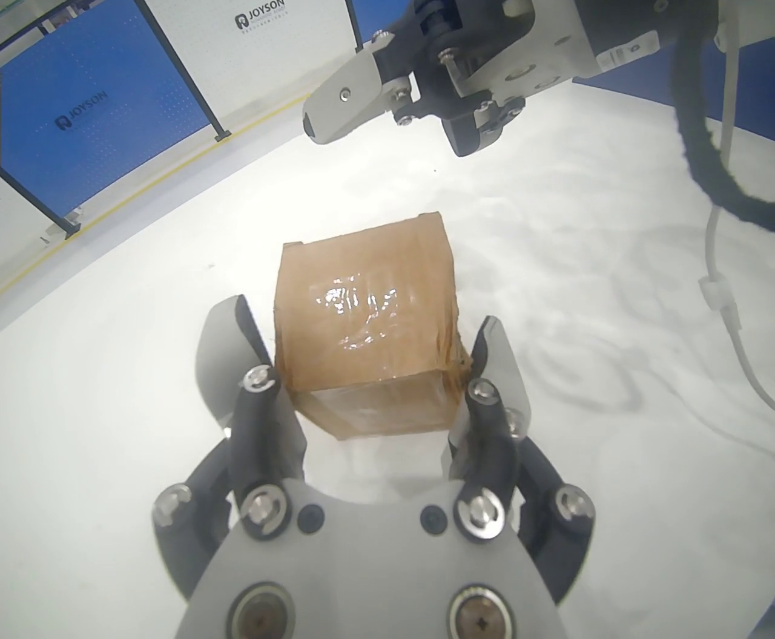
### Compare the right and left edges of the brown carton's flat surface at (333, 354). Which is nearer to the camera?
the right edge

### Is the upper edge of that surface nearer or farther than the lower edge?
farther

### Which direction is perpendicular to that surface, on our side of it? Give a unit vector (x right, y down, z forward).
[-0.13, -0.35, -0.93]

